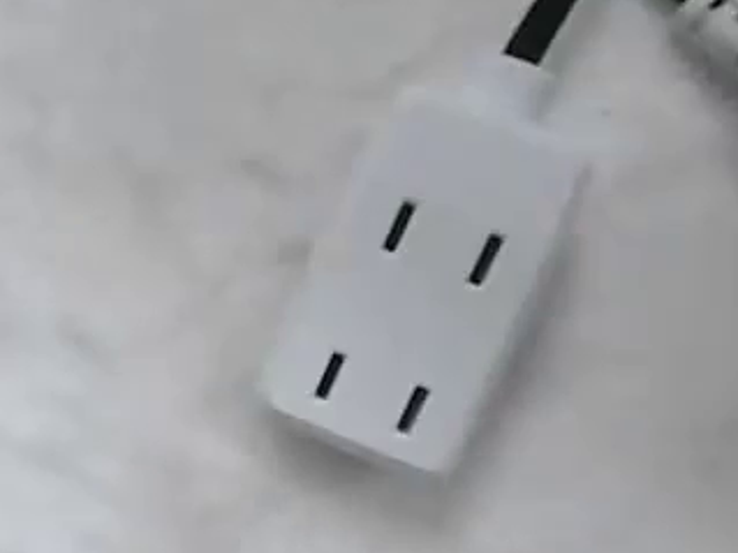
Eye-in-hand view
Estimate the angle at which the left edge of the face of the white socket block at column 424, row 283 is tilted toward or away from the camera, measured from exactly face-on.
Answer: 0°
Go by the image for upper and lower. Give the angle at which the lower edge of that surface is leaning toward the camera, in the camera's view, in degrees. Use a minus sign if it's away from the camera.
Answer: -1
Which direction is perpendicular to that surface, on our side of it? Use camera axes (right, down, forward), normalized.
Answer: [-0.05, 0.01, -1.00]
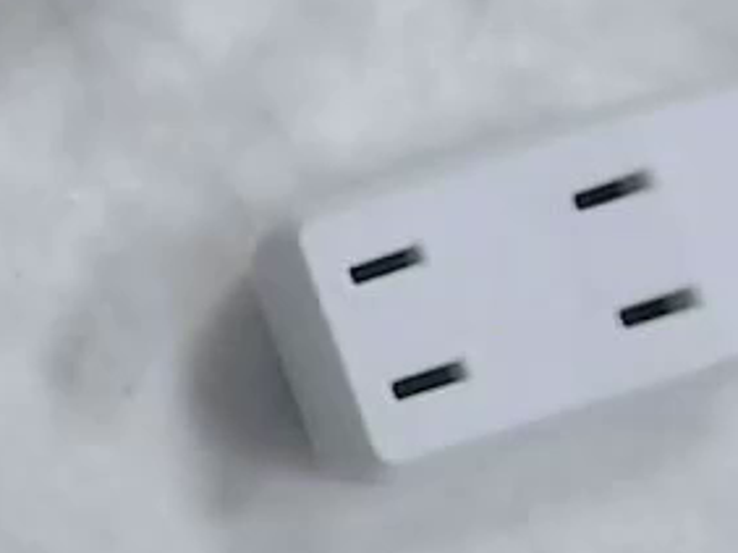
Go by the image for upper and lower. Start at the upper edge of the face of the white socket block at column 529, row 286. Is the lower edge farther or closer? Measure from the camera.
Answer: Closer
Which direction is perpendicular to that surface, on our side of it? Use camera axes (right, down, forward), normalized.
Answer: [0.22, -0.24, -0.95]
